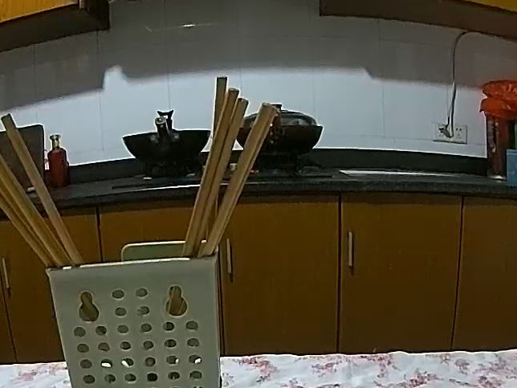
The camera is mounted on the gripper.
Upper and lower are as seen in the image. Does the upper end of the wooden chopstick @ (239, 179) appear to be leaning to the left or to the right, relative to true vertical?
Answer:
To the right.
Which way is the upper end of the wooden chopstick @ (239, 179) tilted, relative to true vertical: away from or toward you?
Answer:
Toward me.
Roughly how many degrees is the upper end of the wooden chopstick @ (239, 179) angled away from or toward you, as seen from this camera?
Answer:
16 degrees toward me.
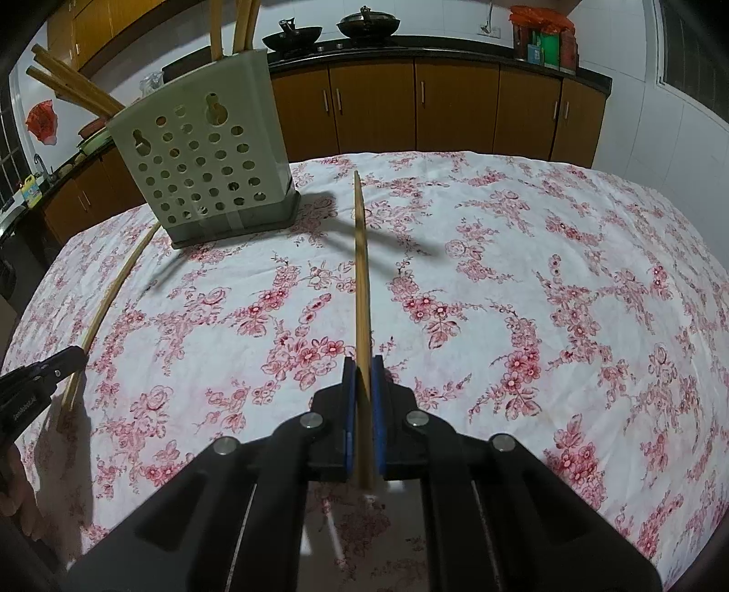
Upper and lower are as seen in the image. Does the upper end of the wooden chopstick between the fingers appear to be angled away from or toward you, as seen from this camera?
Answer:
Away from me.
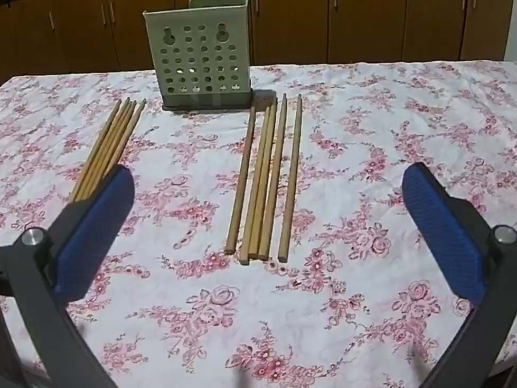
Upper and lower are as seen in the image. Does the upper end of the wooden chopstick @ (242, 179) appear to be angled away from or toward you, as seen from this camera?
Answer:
Away from me.
